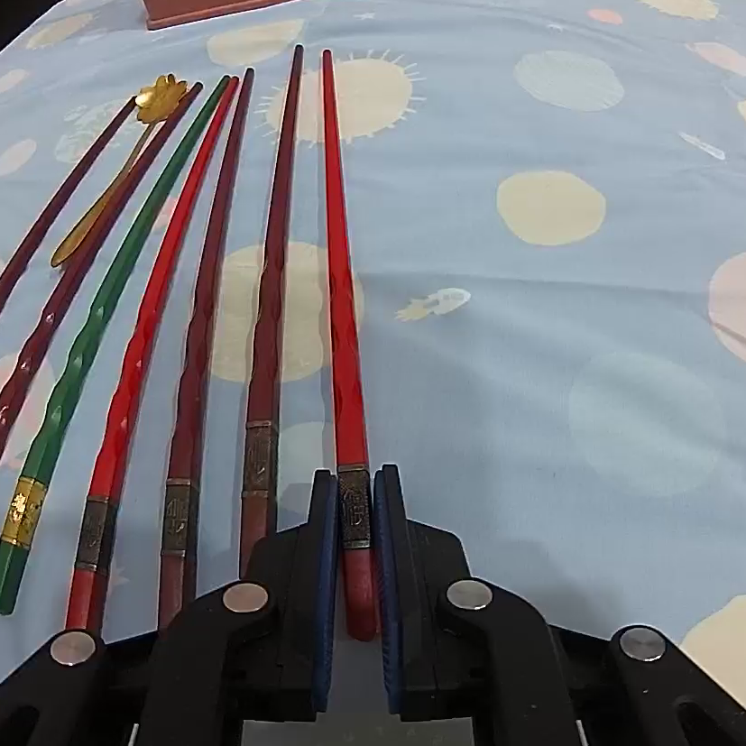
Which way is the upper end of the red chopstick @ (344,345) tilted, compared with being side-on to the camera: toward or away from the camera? Away from the camera.
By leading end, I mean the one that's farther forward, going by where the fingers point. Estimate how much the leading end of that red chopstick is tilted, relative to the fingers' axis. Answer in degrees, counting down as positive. -40
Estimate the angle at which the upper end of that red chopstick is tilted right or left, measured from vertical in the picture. 4° left.
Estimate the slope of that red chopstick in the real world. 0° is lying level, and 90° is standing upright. 2°.
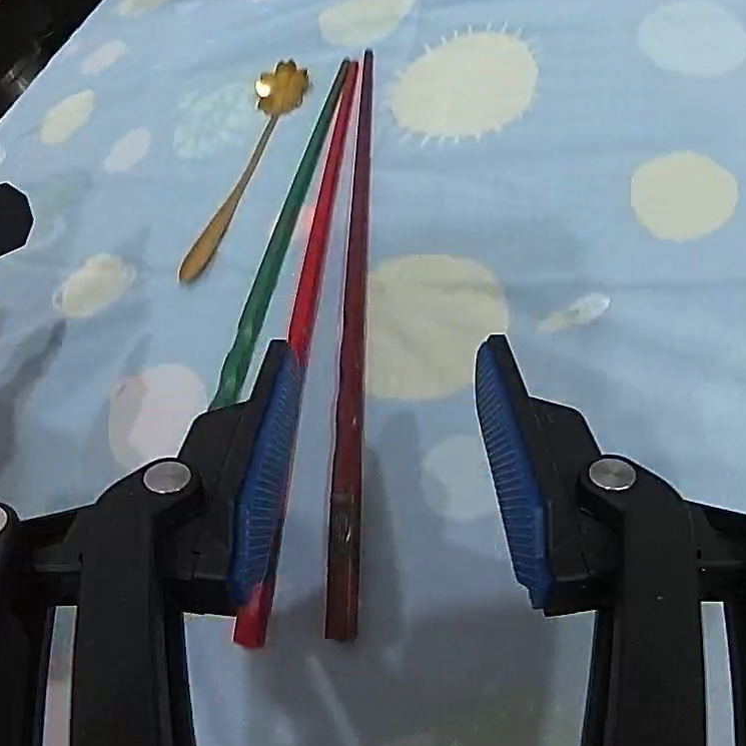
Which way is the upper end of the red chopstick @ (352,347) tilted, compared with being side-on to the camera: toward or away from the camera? Away from the camera.
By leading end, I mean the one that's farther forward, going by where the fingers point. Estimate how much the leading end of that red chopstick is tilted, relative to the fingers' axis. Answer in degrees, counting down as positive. -33
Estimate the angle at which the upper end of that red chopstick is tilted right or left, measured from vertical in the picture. 3° right.
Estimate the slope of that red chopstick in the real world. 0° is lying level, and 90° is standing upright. 1°.
